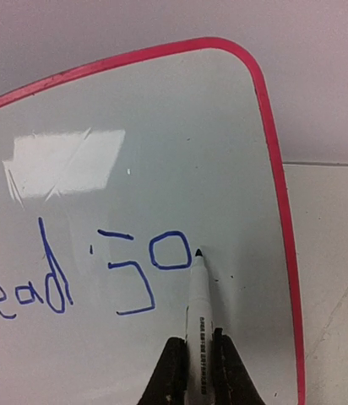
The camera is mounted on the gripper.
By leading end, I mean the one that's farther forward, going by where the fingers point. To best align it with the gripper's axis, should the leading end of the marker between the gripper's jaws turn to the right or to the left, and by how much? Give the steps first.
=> Ends: upper <198, 249>; lower <200, 404>
Axis, lower to upper (right, down, forward): x=0.07, y=-0.33, z=0.94
Fingers: x=0.07, y=-0.44, z=0.89
Result: 0 degrees
